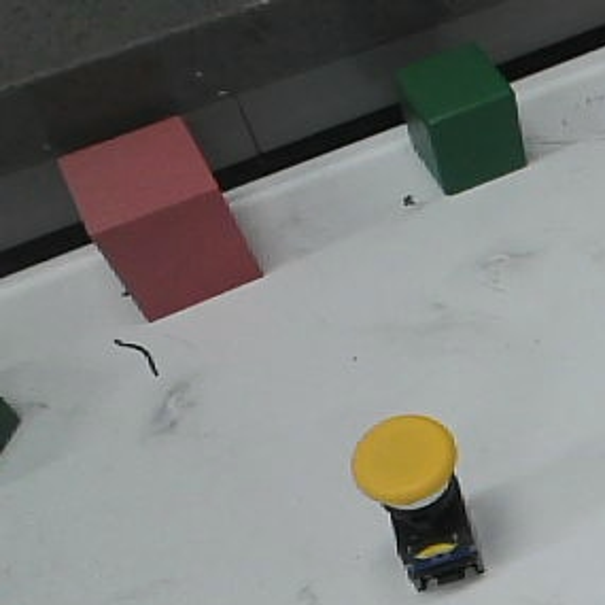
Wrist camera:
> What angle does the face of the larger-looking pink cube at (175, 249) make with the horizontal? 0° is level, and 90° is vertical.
89°
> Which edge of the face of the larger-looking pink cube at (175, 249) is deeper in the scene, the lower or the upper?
the lower edge
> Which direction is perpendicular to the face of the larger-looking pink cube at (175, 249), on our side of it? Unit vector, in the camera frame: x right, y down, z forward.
(0.32, 0.63, -0.70)
